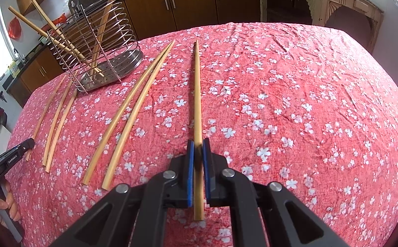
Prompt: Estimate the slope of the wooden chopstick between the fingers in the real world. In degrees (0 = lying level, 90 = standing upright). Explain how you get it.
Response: Ends: lower (198, 220); upper (197, 40)
Axis, upper to lower (right, down, forward): [0.01, 0.82, -0.57]
Up: [-0.15, -0.56, -0.82]
Result: 0 deg

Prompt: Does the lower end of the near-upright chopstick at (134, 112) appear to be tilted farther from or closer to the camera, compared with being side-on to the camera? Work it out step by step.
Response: Ends: lower (105, 189); upper (174, 40)
Axis, upper to lower (right, down, forward): [-0.16, 0.84, -0.52]
Result: closer

